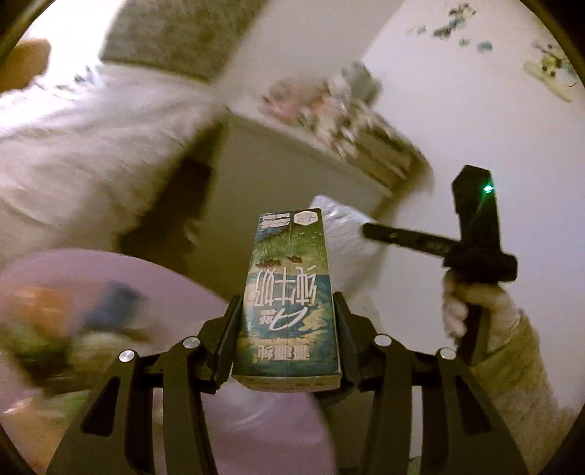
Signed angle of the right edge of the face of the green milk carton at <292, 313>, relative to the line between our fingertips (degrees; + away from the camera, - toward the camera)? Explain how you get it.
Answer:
Normal (right, down, forward): [-0.10, -0.72, -0.69]
Line between the fingertips: [1.00, 0.01, 0.04]
Result: -7
